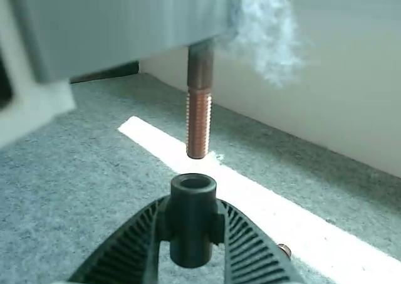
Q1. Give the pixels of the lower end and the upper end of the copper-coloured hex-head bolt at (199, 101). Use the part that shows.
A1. (197, 159) and (201, 39)

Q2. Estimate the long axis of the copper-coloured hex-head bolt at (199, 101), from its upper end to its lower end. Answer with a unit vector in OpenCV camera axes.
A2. (-0.04, 0.86, 0.50)

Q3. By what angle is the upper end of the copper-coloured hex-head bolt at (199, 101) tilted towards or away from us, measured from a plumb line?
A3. 2 deg towards

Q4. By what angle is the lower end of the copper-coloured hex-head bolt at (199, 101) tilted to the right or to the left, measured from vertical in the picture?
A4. 2 deg left

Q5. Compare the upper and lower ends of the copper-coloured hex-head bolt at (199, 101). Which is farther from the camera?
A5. Lower

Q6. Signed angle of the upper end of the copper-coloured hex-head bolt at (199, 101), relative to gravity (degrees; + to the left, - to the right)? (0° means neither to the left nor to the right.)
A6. 2

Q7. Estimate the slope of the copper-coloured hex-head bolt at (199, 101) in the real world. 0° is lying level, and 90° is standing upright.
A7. 87 deg

